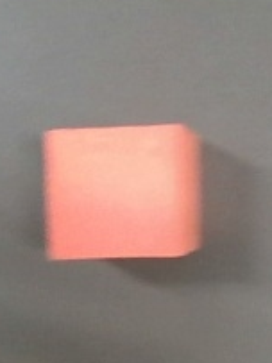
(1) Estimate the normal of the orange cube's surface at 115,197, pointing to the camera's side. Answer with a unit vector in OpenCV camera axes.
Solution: [-0.20, -0.04, -0.98]
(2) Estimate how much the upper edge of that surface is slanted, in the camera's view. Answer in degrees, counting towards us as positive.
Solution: -1
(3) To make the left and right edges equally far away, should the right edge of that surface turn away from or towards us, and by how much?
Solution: Turn it away from us by 13 degrees.
